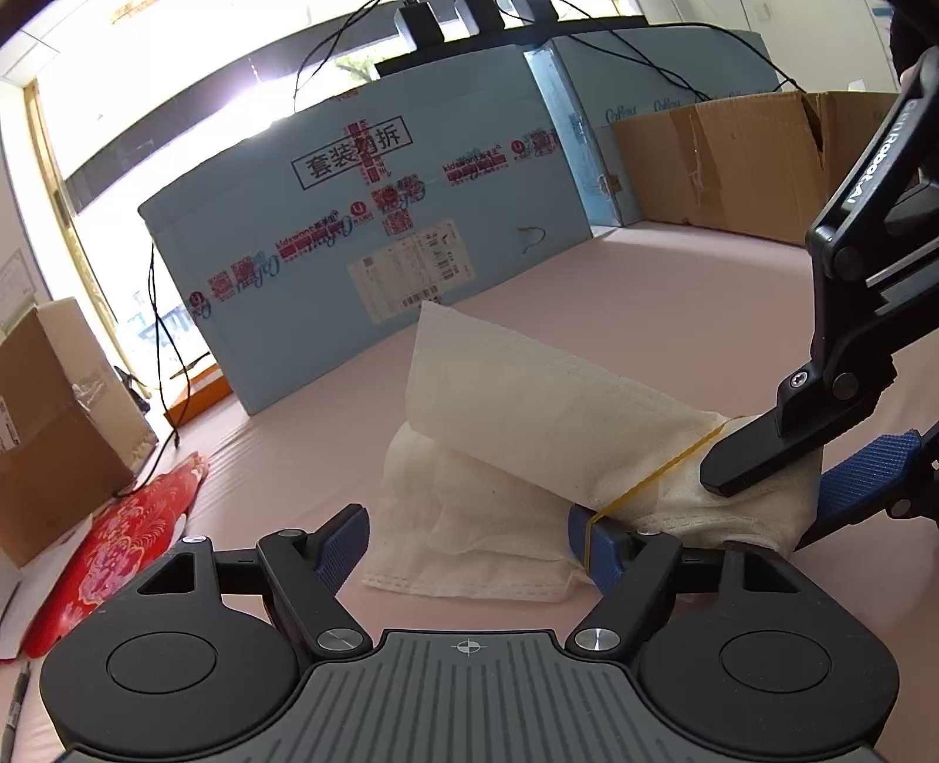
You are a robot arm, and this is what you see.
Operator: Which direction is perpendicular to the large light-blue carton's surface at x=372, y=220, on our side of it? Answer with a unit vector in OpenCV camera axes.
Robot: x=0.33, y=0.28, z=-0.90
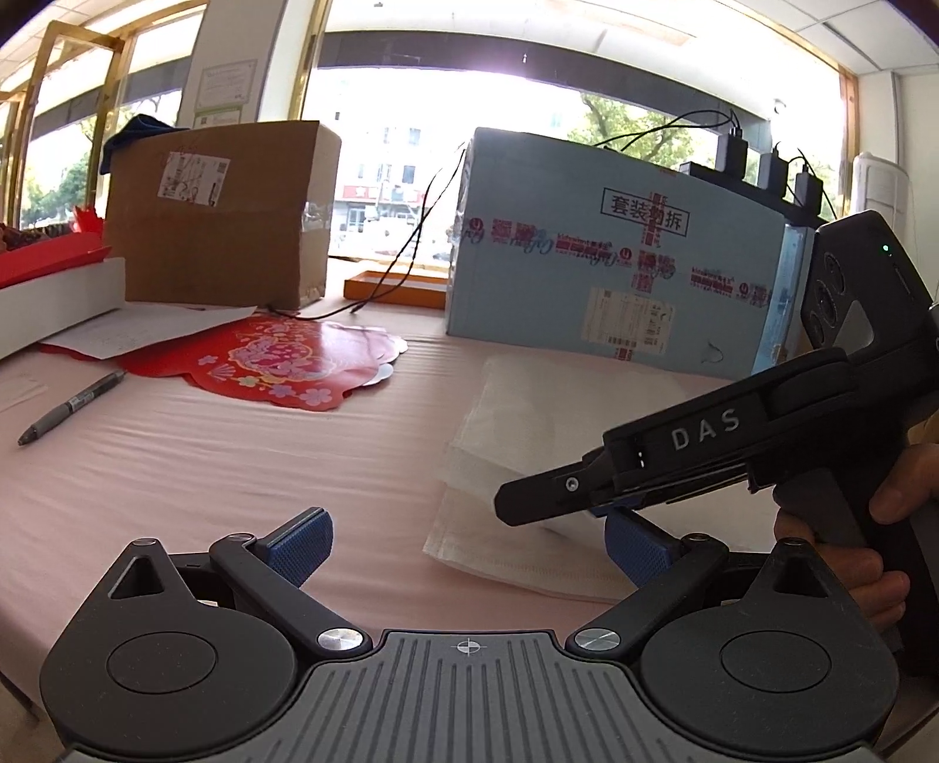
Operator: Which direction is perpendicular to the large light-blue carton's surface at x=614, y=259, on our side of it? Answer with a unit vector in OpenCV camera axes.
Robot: x=0.01, y=0.31, z=-0.95
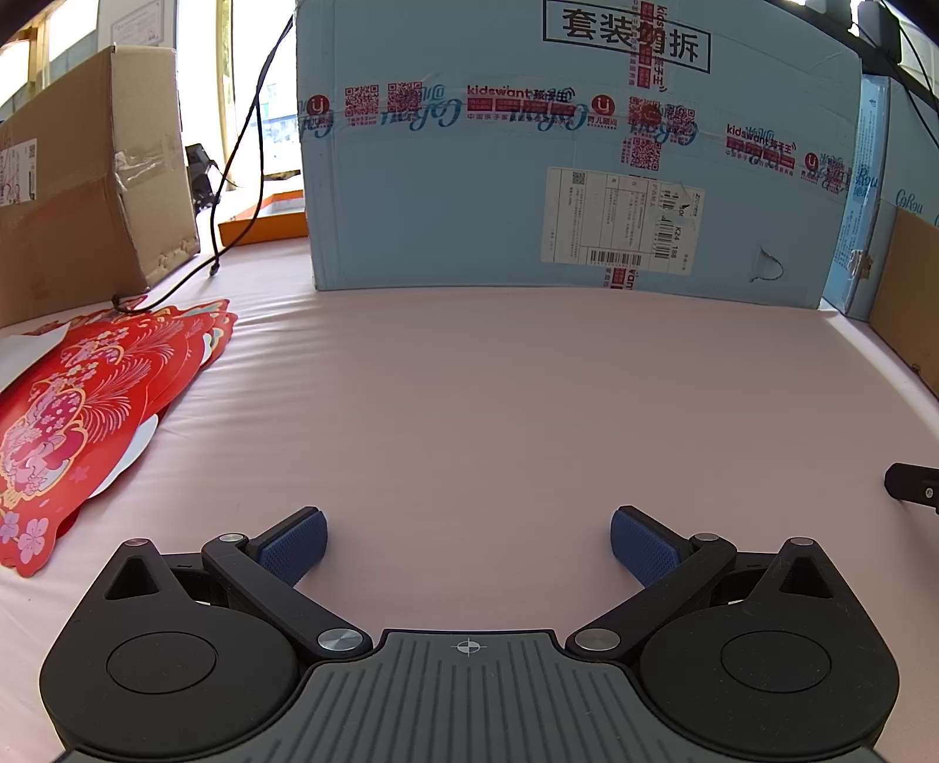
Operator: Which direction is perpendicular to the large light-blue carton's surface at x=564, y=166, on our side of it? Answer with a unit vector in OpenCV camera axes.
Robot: x=0.02, y=0.55, z=-0.83
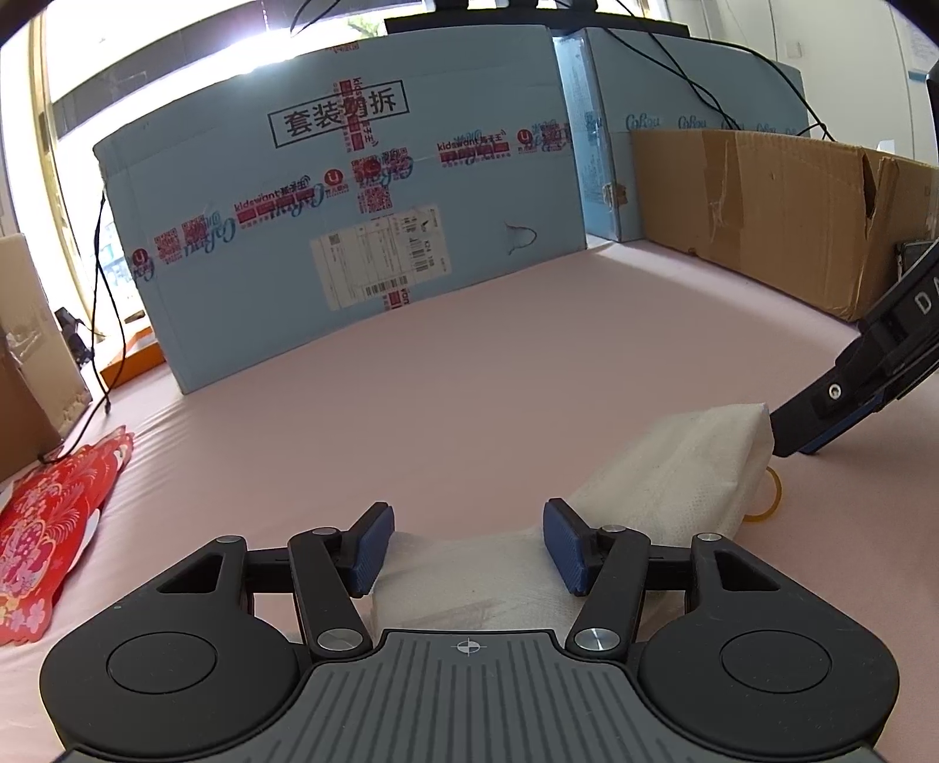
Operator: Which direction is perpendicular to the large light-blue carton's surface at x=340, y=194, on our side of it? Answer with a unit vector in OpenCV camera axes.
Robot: x=0.37, y=0.38, z=-0.85
